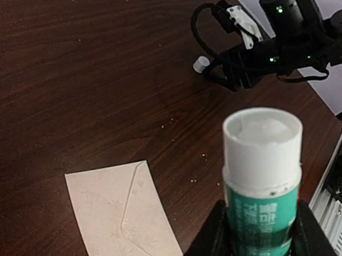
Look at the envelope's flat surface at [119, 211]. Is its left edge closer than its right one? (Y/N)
Y
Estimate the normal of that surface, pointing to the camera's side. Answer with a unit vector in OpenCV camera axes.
x=0.38, y=-0.42, z=-0.83
